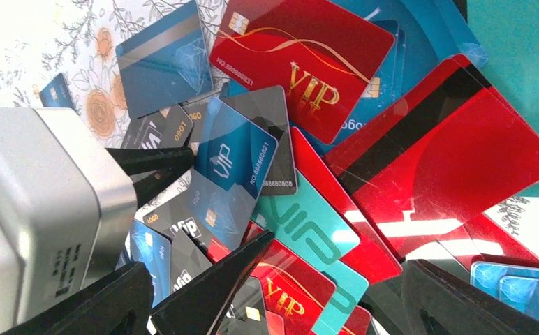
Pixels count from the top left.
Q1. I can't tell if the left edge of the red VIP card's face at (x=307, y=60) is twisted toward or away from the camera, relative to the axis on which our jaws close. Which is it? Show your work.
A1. Normal (right, down, forward): (-0.51, 0.20, -0.83)
Line between the fingertips: (1.00, -0.01, -0.05)
Result: Away.

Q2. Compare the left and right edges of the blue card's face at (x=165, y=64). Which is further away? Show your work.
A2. Normal (right, down, forward): (-0.54, 0.17, -0.83)
Result: Left.

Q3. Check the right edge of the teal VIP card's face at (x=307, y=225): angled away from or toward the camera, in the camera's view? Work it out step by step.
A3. Normal (right, down, forward): (-0.58, 0.25, -0.78)
Result: Toward.

